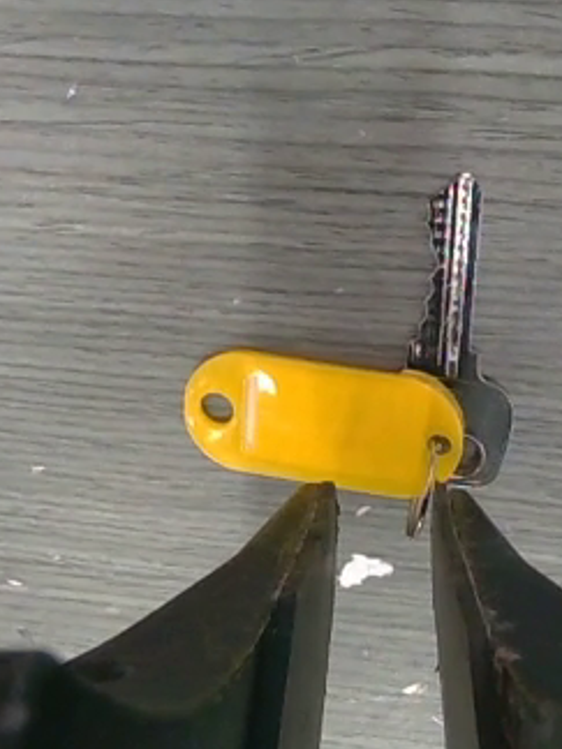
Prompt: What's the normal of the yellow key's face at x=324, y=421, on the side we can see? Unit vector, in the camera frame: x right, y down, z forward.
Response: x=-0.28, y=0.27, z=-0.92

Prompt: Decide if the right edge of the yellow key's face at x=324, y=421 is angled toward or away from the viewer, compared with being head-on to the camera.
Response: Toward the viewer

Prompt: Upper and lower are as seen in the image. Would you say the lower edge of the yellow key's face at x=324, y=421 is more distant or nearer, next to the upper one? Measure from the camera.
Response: More distant

